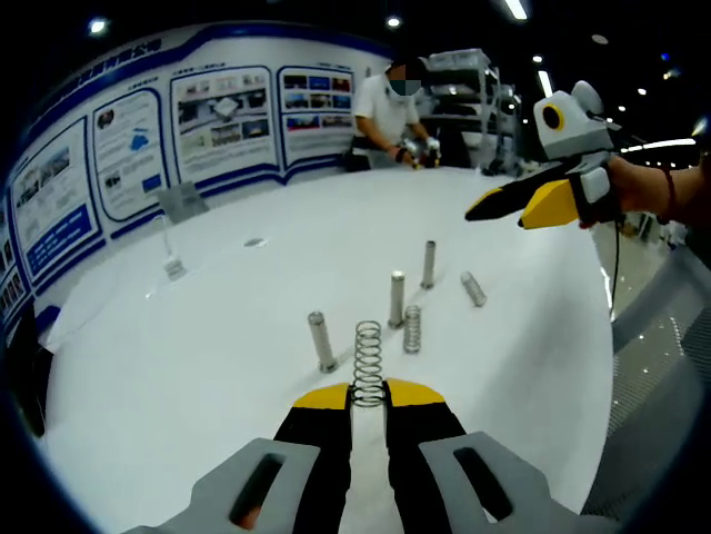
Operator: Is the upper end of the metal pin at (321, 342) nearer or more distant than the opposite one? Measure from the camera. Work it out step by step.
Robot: Ends: upper (313, 311); lower (329, 372)
Axis, lower to upper (right, down, forward): x=-0.08, y=-0.87, z=-0.48
Result: Nearer
